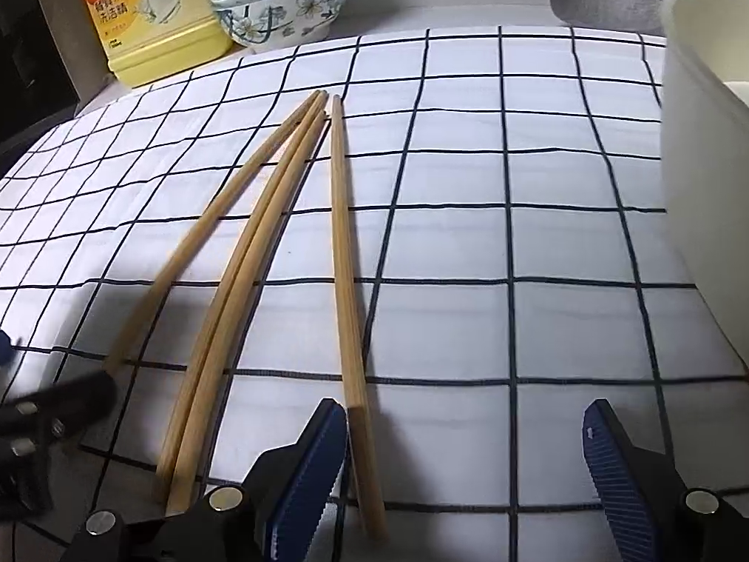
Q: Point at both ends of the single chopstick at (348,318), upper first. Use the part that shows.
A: (339,94) and (377,541)
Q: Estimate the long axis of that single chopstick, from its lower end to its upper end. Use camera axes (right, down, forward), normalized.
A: x=-0.10, y=-0.76, z=0.65
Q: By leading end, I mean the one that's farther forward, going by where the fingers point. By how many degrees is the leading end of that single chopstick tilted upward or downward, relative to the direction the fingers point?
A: Up by 39°
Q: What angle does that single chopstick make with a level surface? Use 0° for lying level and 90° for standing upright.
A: 0°
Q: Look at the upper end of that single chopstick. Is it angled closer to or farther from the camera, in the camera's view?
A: Farther
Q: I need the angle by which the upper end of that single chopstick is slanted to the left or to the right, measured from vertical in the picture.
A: Left by 5°
